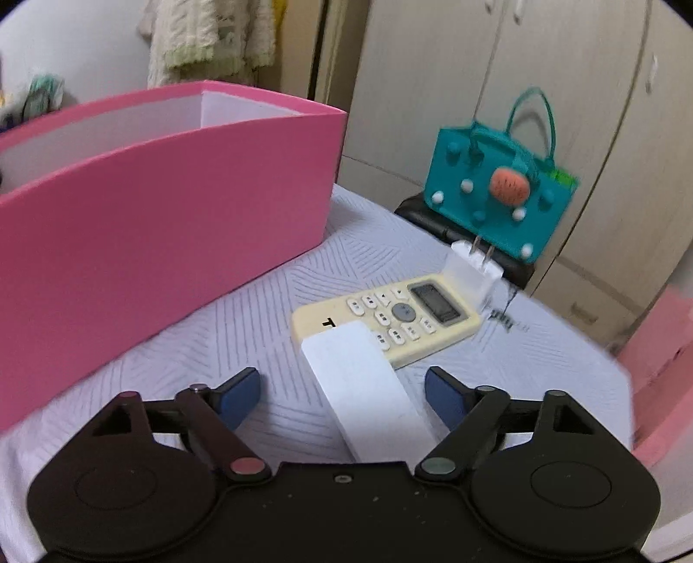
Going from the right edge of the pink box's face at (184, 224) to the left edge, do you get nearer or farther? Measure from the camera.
Nearer.
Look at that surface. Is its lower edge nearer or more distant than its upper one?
More distant.
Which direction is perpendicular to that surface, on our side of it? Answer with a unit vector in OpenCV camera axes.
[0.77, 0.52, -0.37]
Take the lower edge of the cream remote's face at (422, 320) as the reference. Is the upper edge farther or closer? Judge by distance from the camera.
Farther.
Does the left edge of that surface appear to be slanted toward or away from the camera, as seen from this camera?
Toward.
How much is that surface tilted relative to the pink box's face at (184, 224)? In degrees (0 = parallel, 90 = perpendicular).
89°.
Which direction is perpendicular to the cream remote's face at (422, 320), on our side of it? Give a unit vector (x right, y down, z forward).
[0.20, -0.74, -0.64]
